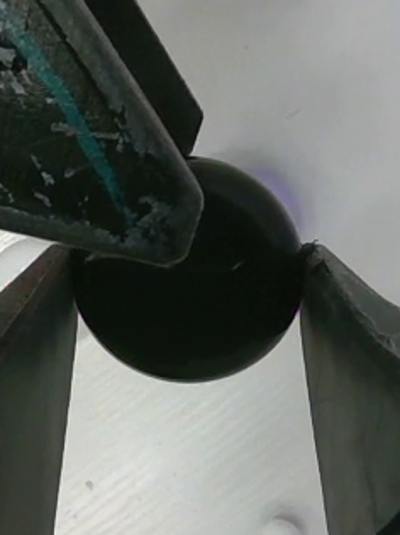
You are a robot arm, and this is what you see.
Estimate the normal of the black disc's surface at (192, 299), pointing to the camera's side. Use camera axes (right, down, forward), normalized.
[-0.03, 0.36, -0.93]
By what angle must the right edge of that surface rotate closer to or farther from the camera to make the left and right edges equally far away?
turn it farther from the camera by 3°
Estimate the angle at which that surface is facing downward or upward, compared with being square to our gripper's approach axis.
up by 37°
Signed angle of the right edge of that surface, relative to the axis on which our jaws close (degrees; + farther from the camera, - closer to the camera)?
-2
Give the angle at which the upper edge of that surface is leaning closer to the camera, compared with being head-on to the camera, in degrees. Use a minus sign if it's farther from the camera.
24
